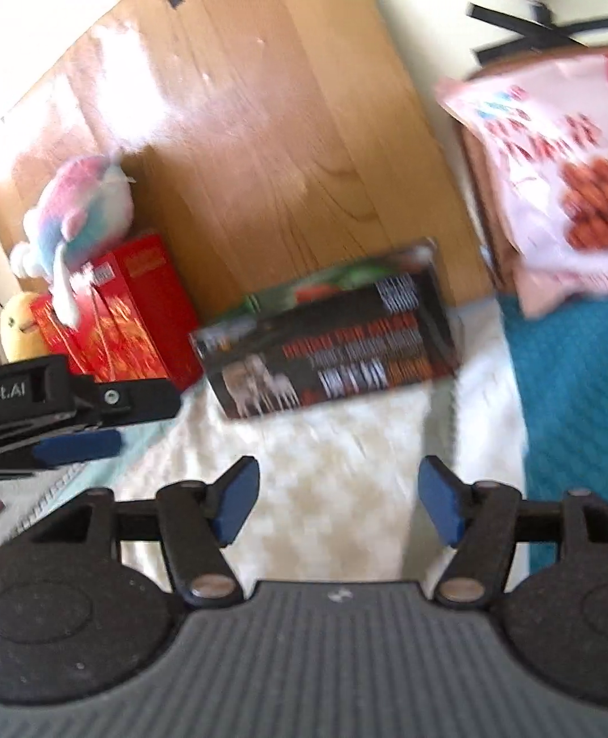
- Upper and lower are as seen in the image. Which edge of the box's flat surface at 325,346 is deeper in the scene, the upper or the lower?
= the lower edge
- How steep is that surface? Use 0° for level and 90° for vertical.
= 85°
